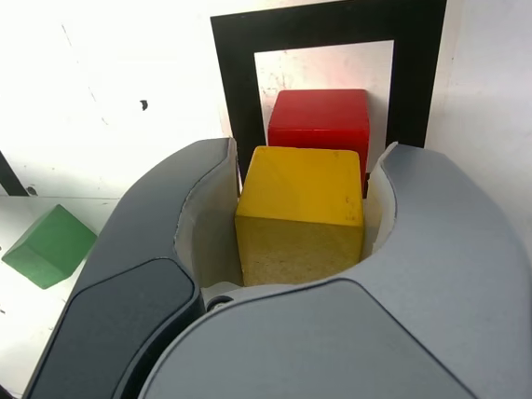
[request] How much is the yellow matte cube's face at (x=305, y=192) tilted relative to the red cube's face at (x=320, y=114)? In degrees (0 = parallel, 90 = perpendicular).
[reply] 6 deg
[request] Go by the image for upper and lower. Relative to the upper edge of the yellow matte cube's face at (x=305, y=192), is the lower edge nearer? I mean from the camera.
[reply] yes
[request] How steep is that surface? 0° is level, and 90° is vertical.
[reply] 85 deg
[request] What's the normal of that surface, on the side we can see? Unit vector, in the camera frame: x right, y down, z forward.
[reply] (-0.07, -0.70, -0.71)
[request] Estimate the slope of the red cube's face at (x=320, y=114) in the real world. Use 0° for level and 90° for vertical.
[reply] 89 deg
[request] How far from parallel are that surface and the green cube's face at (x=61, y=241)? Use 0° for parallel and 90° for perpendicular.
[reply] 57 deg
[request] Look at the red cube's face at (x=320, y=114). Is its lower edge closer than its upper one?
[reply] yes
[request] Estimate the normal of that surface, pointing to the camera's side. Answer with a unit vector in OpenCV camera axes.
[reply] (-0.06, -0.78, -0.63)
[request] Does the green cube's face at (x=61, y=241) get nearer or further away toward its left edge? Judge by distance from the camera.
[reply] nearer
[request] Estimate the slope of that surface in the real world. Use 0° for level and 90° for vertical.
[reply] 88 deg
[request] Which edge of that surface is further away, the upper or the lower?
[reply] the upper edge
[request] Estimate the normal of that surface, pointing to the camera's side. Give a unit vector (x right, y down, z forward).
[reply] (0.78, -0.36, -0.51)
